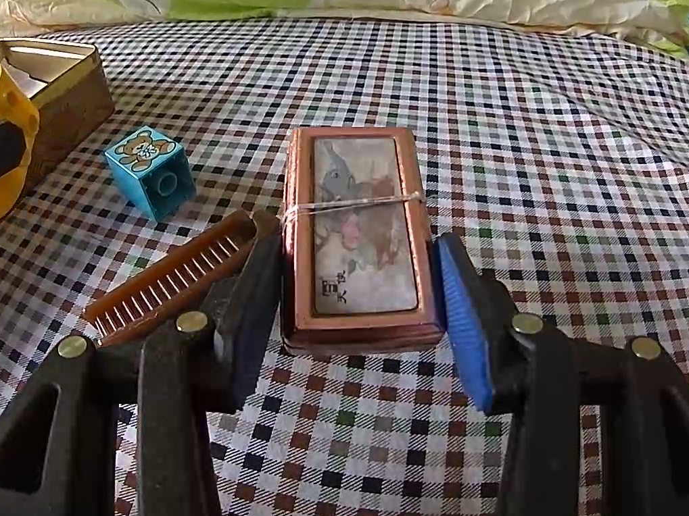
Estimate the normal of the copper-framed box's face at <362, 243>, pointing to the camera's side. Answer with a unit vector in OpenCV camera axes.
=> [-0.01, -0.41, -0.91]
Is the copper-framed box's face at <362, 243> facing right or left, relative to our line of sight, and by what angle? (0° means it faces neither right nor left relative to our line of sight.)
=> right by 2 degrees
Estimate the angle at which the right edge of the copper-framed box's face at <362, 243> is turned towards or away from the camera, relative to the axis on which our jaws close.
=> away by 1 degree
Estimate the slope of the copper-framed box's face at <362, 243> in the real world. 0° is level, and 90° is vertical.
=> 12 degrees
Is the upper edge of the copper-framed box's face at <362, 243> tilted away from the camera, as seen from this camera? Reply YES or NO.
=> YES
